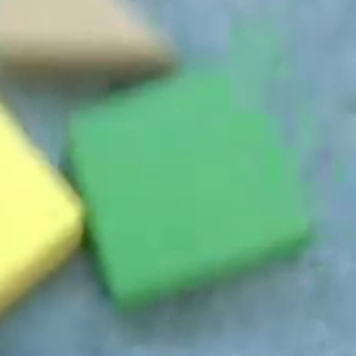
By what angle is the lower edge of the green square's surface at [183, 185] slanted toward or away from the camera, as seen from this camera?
21° toward the camera
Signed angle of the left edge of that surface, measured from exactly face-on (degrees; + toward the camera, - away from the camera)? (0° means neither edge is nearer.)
-6
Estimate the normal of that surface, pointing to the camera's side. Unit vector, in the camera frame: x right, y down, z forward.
[-0.11, -0.36, -0.93]
